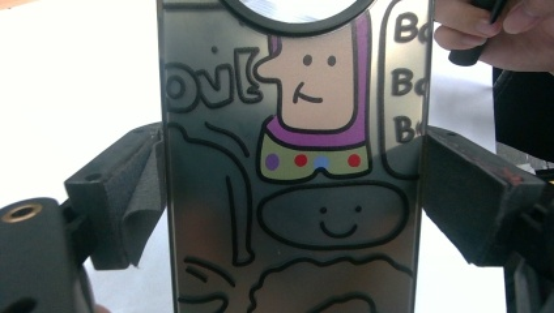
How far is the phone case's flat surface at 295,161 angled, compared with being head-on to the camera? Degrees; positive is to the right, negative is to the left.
8
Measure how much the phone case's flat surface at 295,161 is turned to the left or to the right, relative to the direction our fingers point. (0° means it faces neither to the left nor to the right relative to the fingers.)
to the right by 4 deg
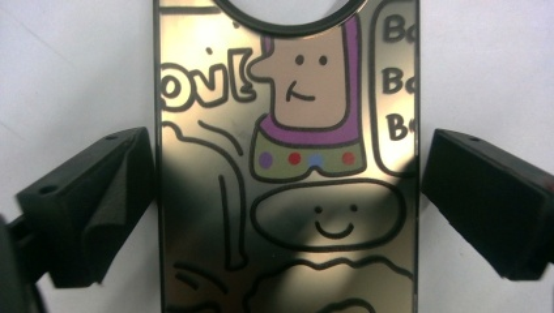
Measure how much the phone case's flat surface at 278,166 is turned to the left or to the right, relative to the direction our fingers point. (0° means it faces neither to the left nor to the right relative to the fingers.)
to the right by 2 deg
